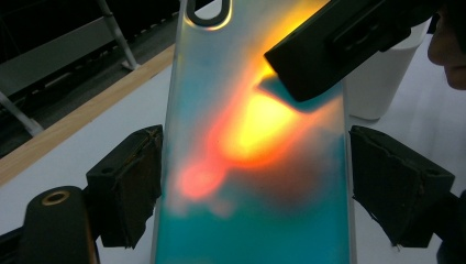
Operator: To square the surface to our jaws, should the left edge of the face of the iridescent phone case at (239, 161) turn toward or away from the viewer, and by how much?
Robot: turn it 4 deg toward the viewer
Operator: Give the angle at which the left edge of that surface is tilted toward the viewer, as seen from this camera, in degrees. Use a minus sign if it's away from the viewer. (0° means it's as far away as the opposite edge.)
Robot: -2
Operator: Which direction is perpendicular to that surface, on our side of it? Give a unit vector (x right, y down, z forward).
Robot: (-0.07, -0.19, -0.98)
